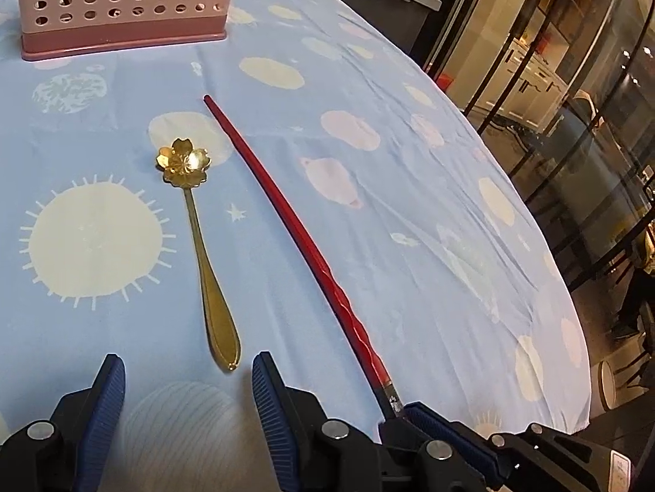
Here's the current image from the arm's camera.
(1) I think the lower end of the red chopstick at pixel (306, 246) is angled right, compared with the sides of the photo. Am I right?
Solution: Yes.
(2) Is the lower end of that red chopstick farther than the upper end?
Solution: No.
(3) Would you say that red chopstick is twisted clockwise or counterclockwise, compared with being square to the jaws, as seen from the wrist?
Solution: Counterclockwise.
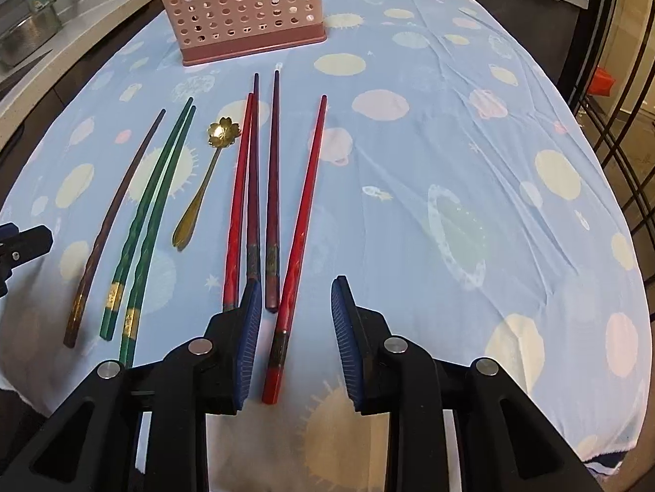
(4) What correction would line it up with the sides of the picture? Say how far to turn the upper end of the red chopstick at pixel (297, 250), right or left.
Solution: Turn it 10 degrees left.
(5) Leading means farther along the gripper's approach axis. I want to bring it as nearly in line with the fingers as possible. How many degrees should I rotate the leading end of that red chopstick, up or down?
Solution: Turn it 42 degrees down.
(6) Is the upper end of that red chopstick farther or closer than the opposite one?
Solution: Farther.
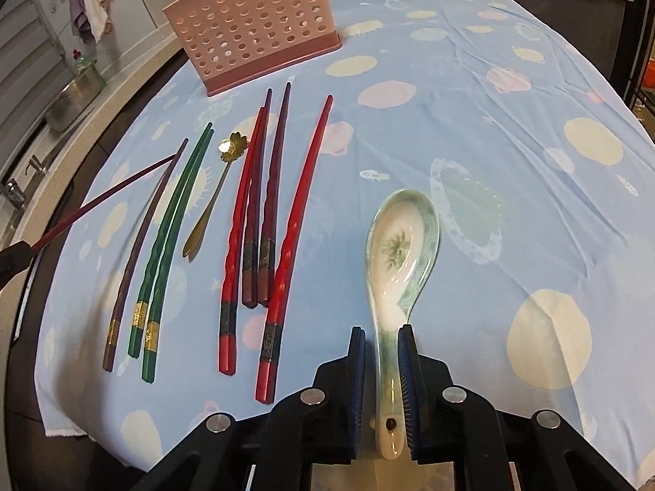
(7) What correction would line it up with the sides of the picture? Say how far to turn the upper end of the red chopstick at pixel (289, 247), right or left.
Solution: Turn it 12 degrees left.
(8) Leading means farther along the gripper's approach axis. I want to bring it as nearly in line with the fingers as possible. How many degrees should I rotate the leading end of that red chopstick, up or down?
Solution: Turn it 46 degrees down.
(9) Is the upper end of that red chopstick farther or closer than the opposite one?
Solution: Farther.
